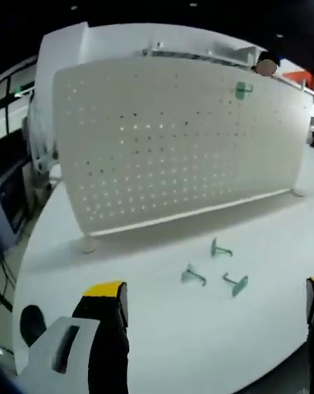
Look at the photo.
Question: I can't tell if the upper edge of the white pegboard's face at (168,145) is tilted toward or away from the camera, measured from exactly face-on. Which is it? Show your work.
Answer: Normal (right, down, forward): x=0.21, y=0.46, z=-0.86
Result: toward

